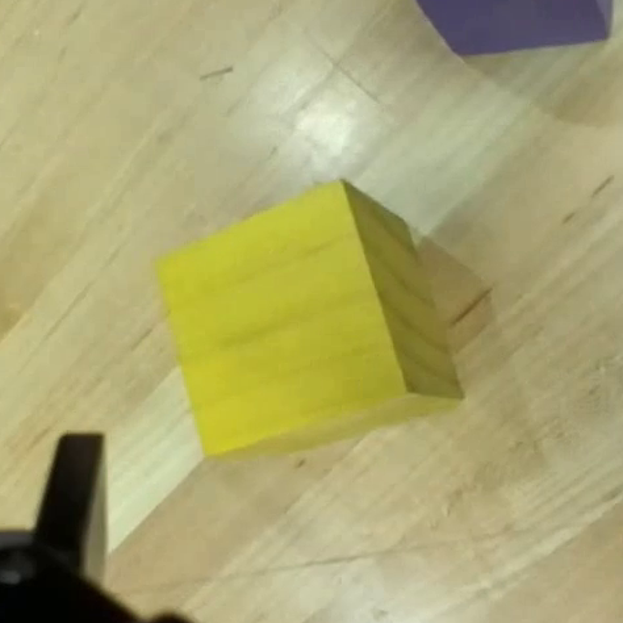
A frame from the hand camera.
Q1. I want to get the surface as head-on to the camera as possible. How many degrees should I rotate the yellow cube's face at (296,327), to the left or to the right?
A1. turn it 23 degrees right

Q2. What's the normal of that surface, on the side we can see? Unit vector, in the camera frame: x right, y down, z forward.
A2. x=-0.37, y=-0.13, z=-0.92

